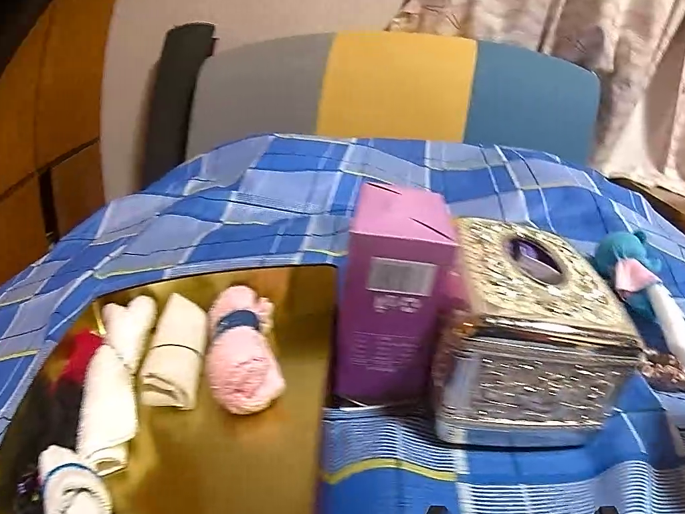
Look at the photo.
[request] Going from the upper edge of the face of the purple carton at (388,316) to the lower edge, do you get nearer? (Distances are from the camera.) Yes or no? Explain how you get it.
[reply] Normal (right, down, forward): [-0.09, 0.42, -0.90]
Result: no
